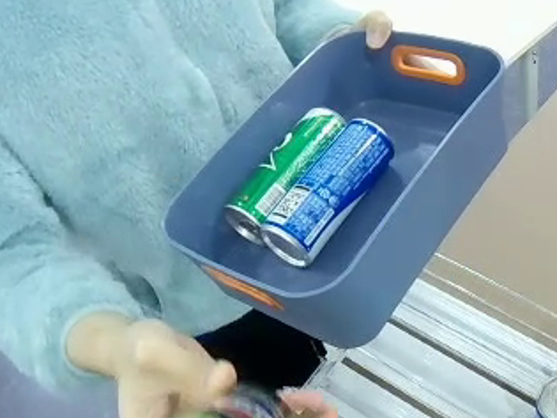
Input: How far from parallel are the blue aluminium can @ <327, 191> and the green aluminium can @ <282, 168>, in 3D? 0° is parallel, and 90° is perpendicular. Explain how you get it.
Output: Ends: upper <381, 129>; lower <276, 254>
Axis, lower to upper (right, down, forward): [0.60, -0.72, 0.34]
Other ends: upper <332, 109>; lower <233, 229>
Other axis, lower to upper: [0.58, -0.75, 0.33]
Result: 2 deg
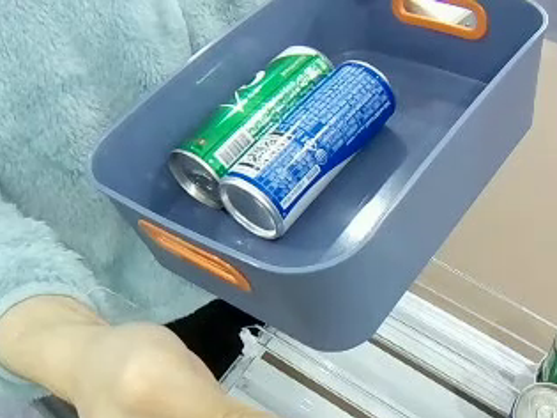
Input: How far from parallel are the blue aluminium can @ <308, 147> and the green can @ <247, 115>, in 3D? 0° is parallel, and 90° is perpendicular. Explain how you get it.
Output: Ends: right <384, 76>; left <236, 220>
Axis, left to right (right, down, forward): [0.62, -0.66, 0.43]
Other ends: right <317, 49>; left <179, 185>
Other axis, left to right: [0.59, -0.69, 0.43]
Result: 2 deg
